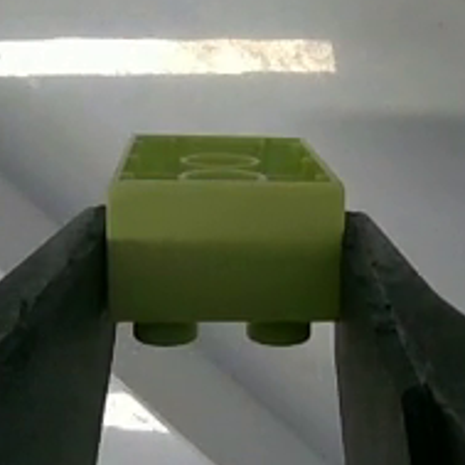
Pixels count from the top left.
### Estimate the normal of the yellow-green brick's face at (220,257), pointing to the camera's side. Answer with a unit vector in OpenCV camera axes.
(-0.06, 0.27, -0.96)

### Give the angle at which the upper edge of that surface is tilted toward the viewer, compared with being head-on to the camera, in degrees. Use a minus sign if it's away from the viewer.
17

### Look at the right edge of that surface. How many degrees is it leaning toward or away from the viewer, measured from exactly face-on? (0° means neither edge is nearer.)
Toward the viewer by 5 deg

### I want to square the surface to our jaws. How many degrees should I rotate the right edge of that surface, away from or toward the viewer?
Turn it away from the viewer by 1 deg

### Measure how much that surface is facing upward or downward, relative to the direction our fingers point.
Upward by 41 deg

